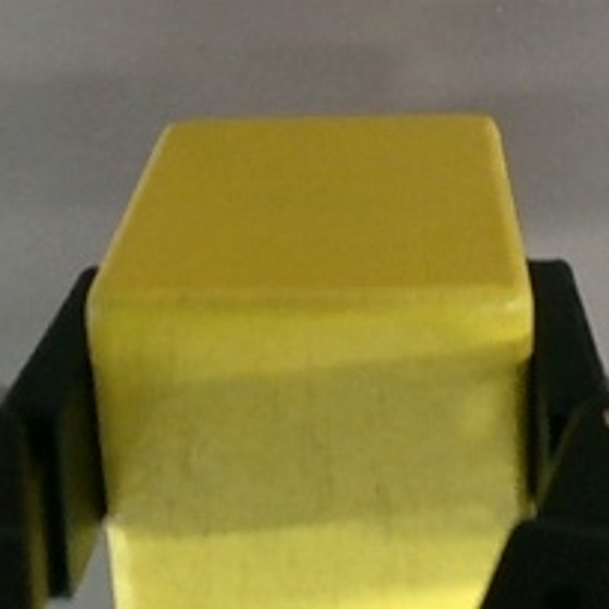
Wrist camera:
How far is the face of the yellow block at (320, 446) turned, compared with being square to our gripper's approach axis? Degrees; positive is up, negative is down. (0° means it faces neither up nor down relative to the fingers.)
-5

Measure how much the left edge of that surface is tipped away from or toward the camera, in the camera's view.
Away by 5°

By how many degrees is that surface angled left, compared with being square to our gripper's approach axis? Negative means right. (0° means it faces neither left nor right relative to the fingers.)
1

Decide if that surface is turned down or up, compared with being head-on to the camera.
Down

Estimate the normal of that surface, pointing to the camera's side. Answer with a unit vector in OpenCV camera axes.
(-0.09, 0.52, -0.85)

